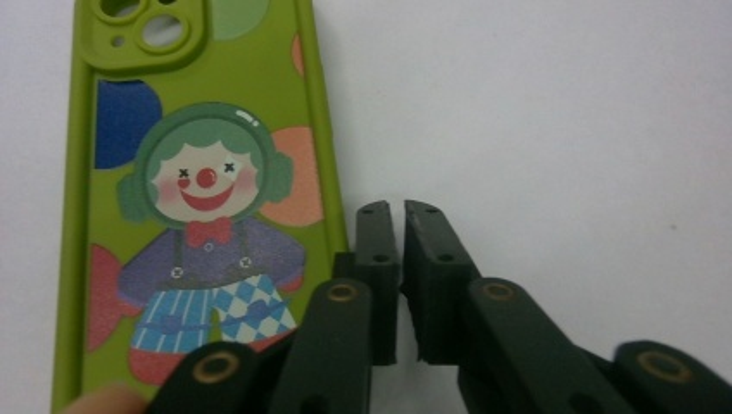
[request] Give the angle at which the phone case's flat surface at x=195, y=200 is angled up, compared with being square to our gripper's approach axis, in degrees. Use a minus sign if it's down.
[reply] 32
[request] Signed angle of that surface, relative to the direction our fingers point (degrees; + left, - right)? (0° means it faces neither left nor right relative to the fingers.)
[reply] -1
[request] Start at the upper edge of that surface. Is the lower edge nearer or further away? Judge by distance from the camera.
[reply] nearer
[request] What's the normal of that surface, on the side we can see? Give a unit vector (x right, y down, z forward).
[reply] [0.02, -0.26, -0.97]
